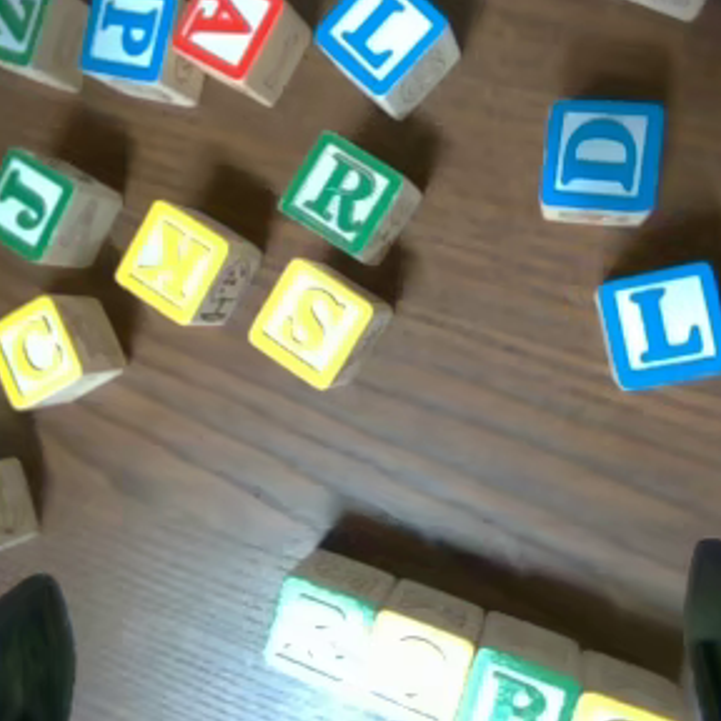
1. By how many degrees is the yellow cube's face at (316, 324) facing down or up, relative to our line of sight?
0°.
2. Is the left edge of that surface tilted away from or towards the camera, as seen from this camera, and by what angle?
Away by 18°.
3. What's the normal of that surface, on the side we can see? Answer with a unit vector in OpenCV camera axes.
[-0.26, 0.04, -0.96]
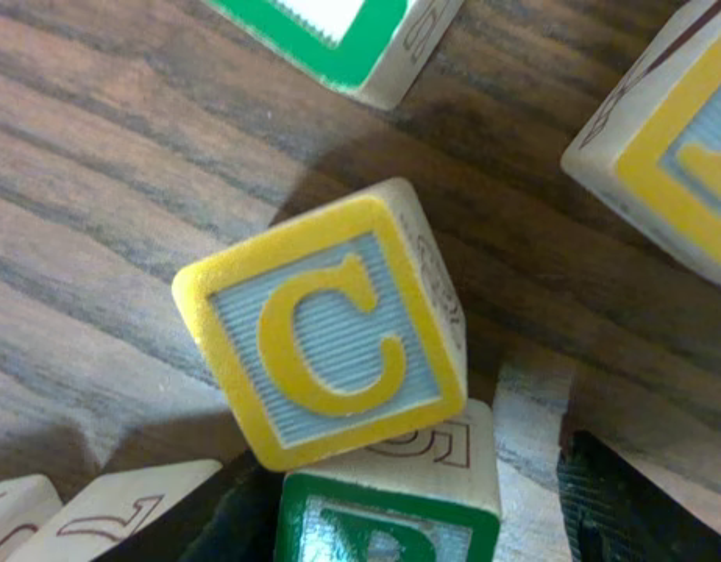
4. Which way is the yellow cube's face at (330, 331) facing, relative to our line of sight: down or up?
Down.
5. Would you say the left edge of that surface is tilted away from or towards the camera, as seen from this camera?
Away.
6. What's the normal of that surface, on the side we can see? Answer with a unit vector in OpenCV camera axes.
[-0.19, 0.24, -0.95]
